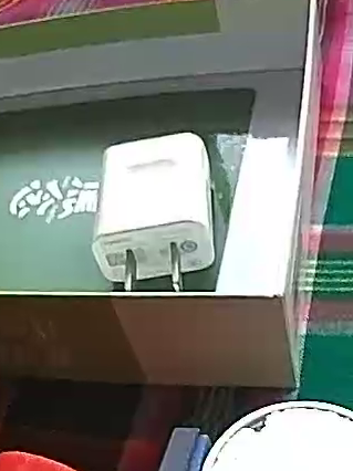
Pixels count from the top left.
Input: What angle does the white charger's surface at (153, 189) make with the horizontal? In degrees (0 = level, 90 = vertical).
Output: 3°
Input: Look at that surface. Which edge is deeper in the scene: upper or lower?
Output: Upper
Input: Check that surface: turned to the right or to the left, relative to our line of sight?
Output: Left
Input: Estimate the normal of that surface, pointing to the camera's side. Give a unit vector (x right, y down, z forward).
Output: [-0.19, -0.70, -0.69]
